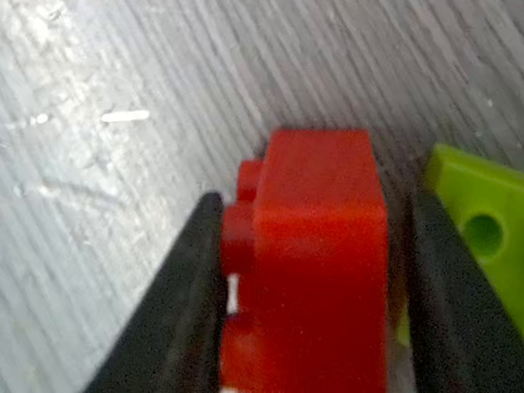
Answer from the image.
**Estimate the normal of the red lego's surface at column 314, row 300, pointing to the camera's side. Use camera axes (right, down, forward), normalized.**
(-0.10, 0.33, -0.94)

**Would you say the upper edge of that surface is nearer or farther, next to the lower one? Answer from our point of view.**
Nearer.

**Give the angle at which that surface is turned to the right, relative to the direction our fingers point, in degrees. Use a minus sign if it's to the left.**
-1

